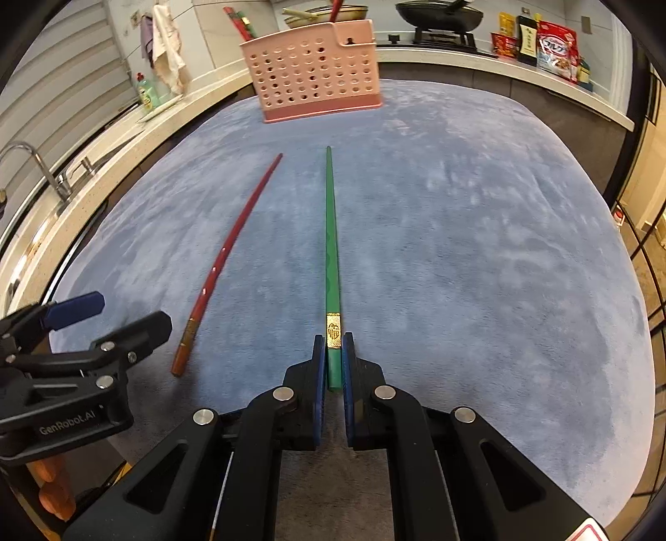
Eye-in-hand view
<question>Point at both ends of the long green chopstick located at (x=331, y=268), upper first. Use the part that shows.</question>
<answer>(x=328, y=146) and (x=335, y=390)</answer>
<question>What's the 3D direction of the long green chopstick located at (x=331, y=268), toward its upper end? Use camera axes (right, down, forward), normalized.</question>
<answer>(-0.02, -0.79, 0.62)</answer>
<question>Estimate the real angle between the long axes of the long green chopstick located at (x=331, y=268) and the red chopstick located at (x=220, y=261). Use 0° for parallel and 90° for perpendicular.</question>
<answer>12 degrees</answer>
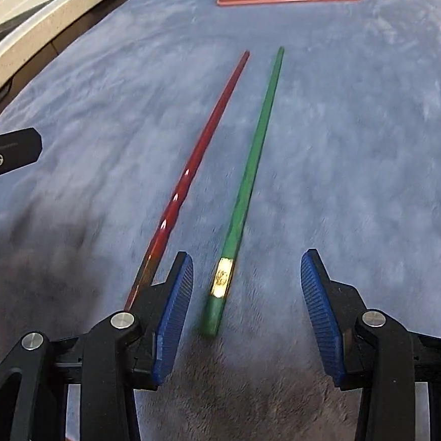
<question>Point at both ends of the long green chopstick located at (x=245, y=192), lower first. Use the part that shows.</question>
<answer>(x=207, y=336) and (x=282, y=47)</answer>
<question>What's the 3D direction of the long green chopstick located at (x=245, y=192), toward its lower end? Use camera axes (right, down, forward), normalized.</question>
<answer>(-0.25, 0.86, -0.44)</answer>
